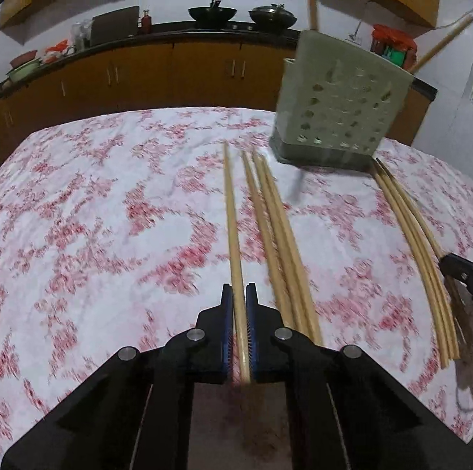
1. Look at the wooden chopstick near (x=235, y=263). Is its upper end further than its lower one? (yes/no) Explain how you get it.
Ends: upper (x=225, y=141); lower (x=246, y=383)
Axis, lower to upper (right, down, forward): [-0.08, -0.78, 0.63]
Result: yes
